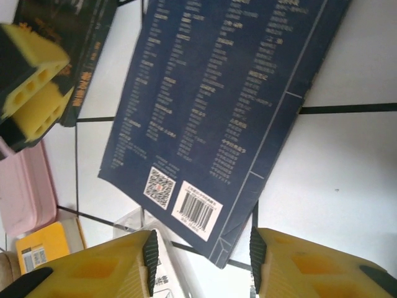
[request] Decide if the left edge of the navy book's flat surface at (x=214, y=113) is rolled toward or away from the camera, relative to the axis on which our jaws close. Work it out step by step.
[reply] Normal (right, down, forward): x=-0.52, y=0.06, z=-0.85
Line between the fingertips: x=1.00, y=-0.02, z=-0.01
Result: away
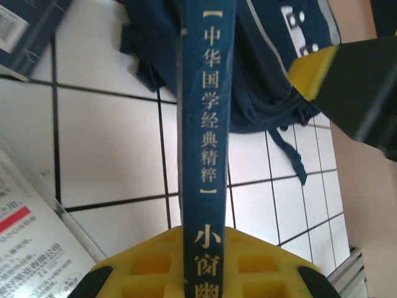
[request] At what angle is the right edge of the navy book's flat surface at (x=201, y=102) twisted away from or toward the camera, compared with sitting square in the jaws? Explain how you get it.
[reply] Normal (right, down, forward): x=-0.01, y=0.19, z=-0.98
Line between the fingertips: x=1.00, y=0.00, z=0.00
Result: 0°
